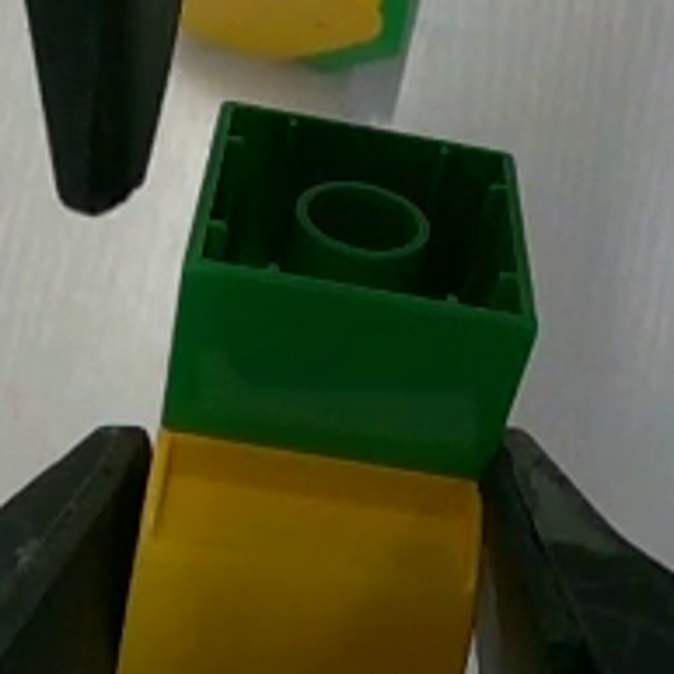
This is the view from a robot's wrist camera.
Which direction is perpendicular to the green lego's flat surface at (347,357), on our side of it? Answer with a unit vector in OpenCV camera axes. (-0.05, 0.60, -0.80)
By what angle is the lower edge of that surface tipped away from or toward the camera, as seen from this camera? away by 38°
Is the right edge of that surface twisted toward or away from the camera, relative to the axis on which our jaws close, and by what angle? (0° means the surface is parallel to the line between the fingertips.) toward by 2°
